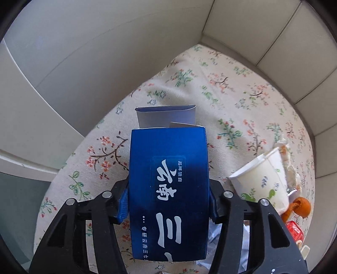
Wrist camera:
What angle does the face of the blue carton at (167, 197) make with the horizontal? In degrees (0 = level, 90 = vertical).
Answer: 10°
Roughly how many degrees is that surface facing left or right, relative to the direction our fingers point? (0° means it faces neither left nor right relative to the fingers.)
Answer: 6° left
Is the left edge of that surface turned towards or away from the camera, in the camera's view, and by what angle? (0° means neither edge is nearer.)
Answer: 4° away
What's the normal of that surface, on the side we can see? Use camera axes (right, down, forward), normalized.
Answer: [-0.07, -0.32, -0.95]
